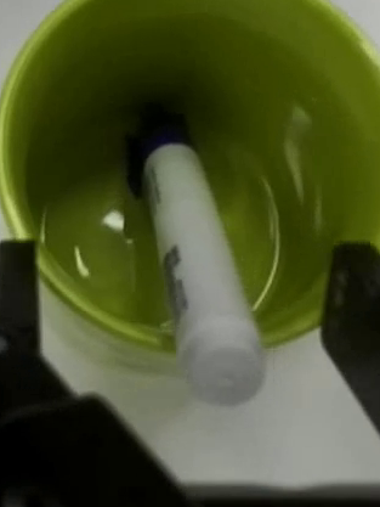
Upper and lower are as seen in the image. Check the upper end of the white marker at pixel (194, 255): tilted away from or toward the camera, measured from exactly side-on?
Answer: Away
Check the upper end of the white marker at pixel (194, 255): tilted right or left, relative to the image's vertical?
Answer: Left
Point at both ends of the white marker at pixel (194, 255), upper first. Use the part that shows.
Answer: (155, 111) and (235, 404)
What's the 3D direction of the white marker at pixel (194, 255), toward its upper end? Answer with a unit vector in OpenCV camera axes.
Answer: x=-0.14, y=-0.54, z=0.83
